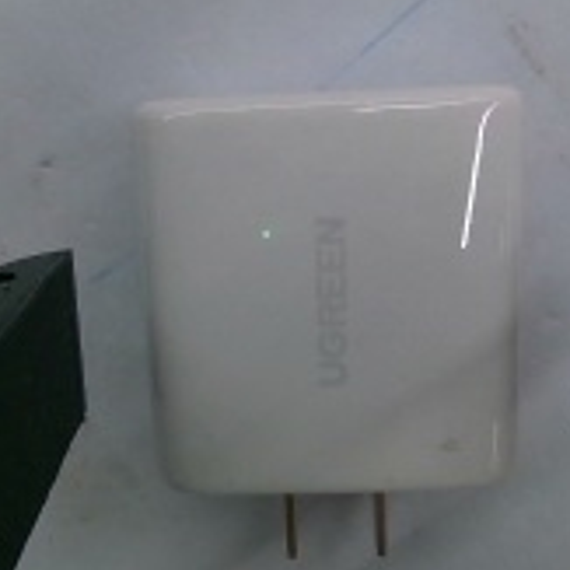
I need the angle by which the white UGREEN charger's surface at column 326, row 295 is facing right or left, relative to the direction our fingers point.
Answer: Left by 4 deg
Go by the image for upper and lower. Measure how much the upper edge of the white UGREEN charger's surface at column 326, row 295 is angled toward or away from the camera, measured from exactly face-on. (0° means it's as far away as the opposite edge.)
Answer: Toward by 10 deg
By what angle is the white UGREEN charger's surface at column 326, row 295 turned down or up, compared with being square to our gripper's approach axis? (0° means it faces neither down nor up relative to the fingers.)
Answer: Up by 7 deg
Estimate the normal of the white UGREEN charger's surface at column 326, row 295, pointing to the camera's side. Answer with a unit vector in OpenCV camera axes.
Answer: [-0.04, 0.17, -0.99]
